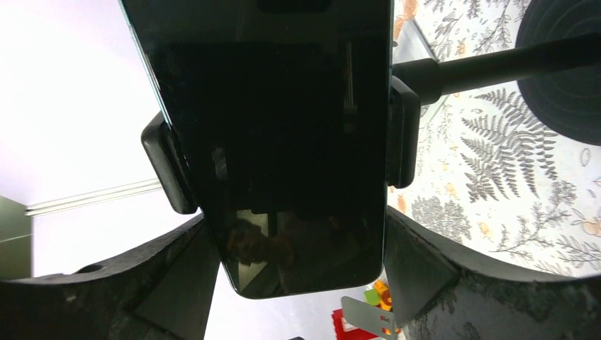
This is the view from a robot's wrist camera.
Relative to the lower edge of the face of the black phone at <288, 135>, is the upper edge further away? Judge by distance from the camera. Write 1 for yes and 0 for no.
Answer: 0
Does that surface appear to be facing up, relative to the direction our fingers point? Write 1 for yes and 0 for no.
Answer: 1
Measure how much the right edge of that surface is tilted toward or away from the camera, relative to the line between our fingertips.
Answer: 3° away
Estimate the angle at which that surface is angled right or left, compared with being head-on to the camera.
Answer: 1° right
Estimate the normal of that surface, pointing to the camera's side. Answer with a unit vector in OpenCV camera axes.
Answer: x=0.05, y=0.53, z=-0.84
